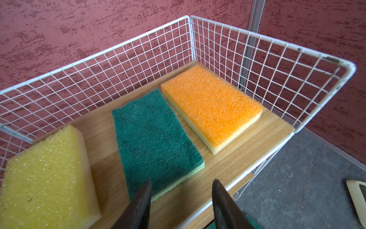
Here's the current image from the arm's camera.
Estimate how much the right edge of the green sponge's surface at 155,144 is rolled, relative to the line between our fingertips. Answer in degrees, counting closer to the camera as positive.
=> 8
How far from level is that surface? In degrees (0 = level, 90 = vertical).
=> 0 deg
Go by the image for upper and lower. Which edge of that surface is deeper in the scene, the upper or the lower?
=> upper
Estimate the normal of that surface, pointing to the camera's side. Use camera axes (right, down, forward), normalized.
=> [-0.13, -0.63, -0.77]
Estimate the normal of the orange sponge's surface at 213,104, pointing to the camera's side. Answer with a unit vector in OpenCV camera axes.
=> [-0.13, -0.63, -0.76]
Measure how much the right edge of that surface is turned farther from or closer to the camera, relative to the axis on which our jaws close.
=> 9 deg closer
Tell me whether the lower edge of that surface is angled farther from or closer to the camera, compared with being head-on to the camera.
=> closer
